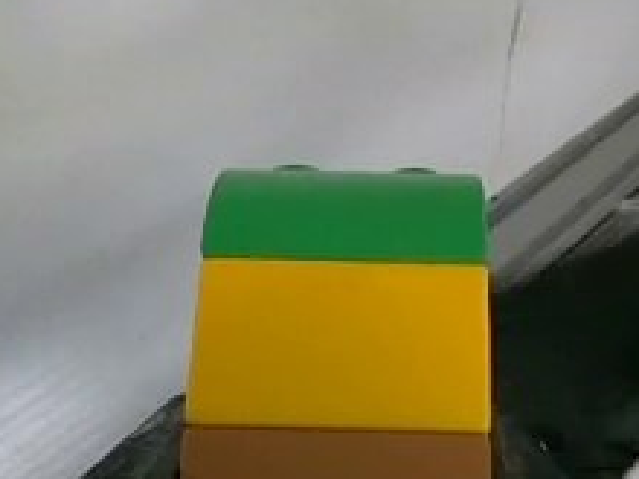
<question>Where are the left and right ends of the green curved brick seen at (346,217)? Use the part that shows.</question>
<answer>(204,216) and (486,218)</answer>
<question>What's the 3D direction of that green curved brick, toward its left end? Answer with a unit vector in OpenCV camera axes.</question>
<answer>(-1.00, -0.01, 0.08)</answer>
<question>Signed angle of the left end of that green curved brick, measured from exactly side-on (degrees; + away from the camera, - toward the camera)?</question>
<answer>4</answer>
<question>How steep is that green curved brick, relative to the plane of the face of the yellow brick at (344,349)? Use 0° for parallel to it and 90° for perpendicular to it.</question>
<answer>1°</answer>
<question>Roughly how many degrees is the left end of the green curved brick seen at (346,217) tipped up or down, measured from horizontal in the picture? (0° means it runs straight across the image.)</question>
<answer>Up by 1°</answer>
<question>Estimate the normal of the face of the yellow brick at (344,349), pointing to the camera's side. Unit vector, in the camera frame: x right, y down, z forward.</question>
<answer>(-0.06, -0.49, -0.87)</answer>
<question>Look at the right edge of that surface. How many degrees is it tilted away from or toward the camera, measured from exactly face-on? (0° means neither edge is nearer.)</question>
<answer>Toward by 2°</answer>
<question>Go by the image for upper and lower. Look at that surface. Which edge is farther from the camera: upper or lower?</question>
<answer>Upper</answer>
